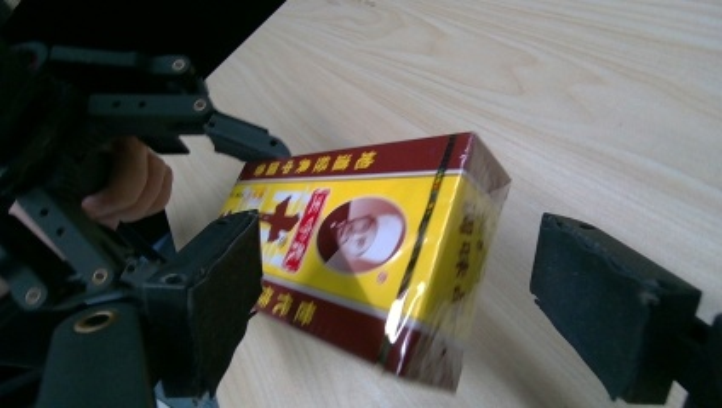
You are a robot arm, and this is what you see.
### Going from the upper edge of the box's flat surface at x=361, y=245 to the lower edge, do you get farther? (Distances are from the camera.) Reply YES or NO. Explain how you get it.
Normal (right, down, forward): (-0.62, -0.41, -0.67)
Result: NO

